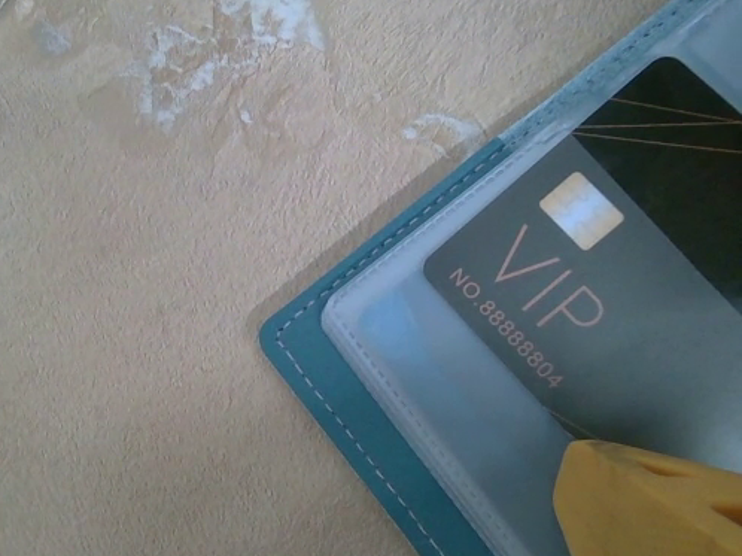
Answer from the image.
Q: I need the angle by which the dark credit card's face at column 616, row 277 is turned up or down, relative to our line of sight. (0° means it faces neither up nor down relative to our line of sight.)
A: Up by 5°
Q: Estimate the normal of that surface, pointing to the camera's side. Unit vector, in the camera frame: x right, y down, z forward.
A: (-0.04, -0.07, -1.00)
